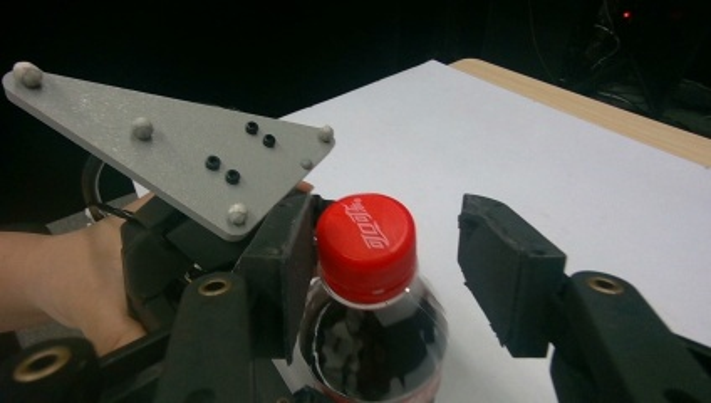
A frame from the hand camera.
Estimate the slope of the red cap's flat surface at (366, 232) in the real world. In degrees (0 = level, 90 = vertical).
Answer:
5 degrees
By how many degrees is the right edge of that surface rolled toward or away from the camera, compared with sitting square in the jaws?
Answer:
4 degrees toward the camera
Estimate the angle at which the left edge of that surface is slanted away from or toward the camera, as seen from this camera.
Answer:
3 degrees away from the camera
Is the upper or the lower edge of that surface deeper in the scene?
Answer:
The upper edge
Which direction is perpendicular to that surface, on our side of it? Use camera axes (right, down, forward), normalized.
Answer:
(-0.07, -0.68, -0.73)
